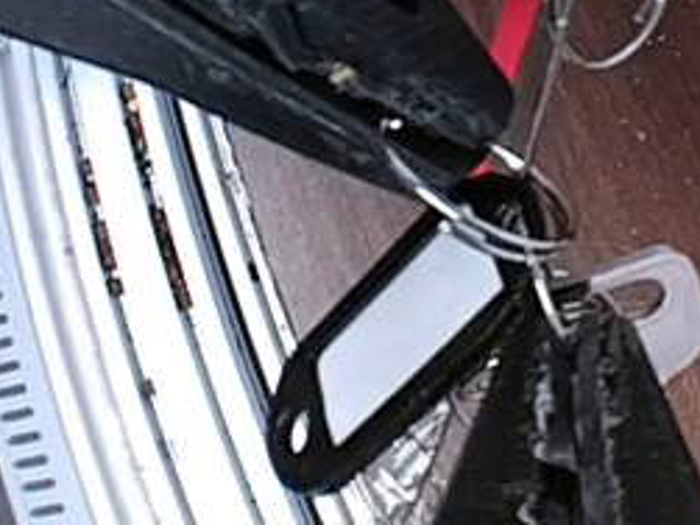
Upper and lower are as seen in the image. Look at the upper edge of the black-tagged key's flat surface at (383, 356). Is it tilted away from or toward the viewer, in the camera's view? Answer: Away from the viewer
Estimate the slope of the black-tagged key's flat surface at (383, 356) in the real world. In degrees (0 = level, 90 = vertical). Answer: 42 degrees
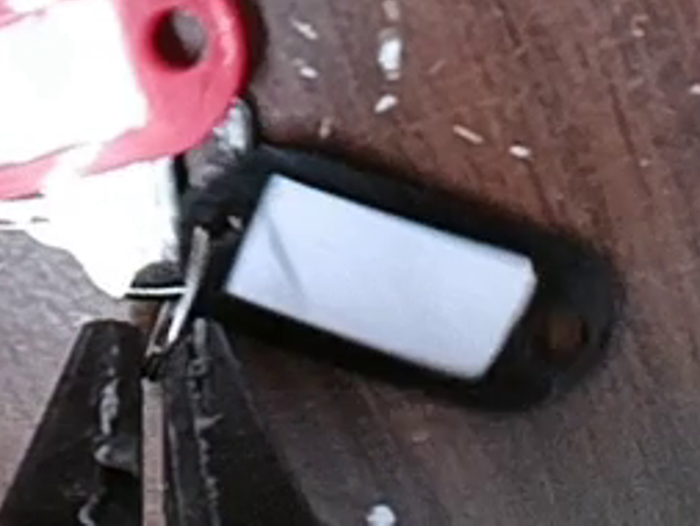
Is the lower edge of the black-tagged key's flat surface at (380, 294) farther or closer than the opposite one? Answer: Farther
